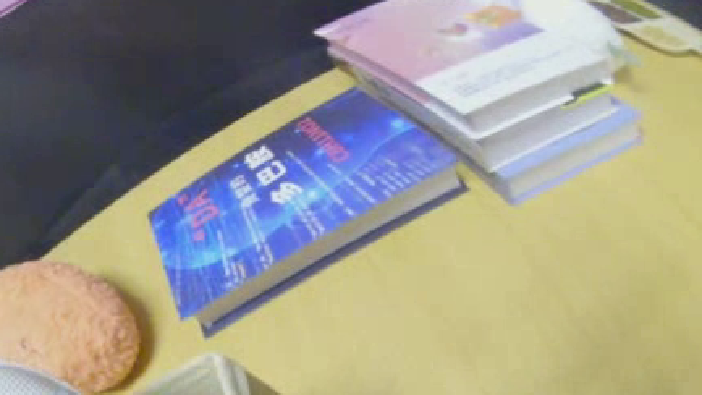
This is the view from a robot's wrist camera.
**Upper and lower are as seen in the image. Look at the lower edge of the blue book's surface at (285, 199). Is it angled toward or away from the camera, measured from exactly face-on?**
toward the camera

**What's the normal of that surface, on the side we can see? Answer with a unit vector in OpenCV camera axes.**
[-0.36, -0.64, -0.68]

